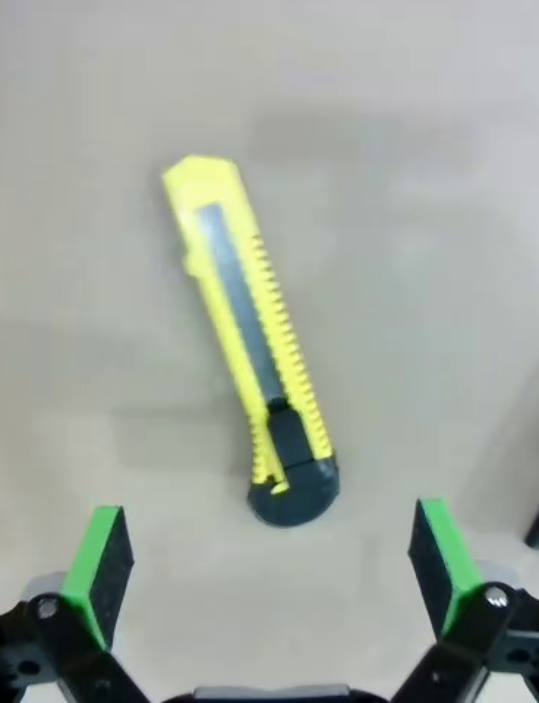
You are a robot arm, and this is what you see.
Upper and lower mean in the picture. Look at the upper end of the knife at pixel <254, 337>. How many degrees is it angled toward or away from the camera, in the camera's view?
13 deg toward the camera.
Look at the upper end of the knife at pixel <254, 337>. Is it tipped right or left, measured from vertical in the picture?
Left.
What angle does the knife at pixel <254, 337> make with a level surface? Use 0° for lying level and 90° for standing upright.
3 deg.
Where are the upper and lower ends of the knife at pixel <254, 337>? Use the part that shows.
<192, 154> and <317, 519>
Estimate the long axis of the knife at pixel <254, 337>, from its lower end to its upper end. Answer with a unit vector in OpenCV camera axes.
[-0.31, -0.92, -0.23]
